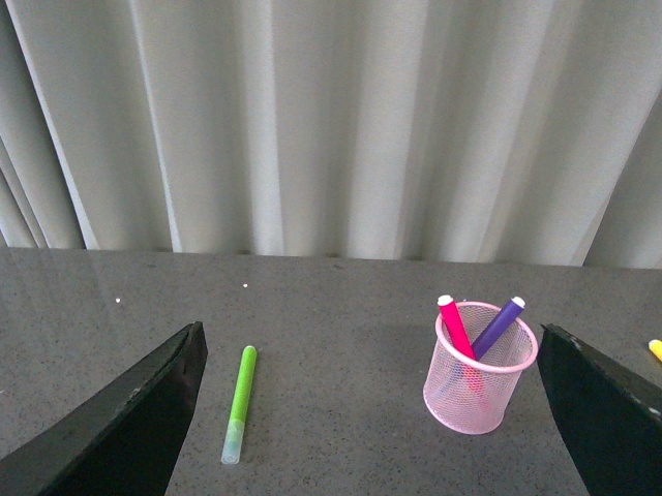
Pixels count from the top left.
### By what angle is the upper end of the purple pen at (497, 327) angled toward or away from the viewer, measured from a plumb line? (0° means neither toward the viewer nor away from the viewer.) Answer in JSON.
{"direction": "toward", "degrees": 5}

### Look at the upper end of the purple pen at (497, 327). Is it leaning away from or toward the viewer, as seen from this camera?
Toward

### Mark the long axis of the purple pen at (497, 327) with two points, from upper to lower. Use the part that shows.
(521, 298) and (472, 356)

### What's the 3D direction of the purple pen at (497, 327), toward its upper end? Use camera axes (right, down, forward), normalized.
x=0.25, y=-0.72, z=-0.65

